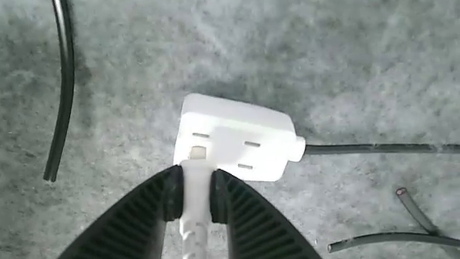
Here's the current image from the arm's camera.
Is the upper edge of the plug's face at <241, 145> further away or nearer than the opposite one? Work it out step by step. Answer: Normal (right, down, forward): (0.06, 0.53, -0.85)
Result: nearer
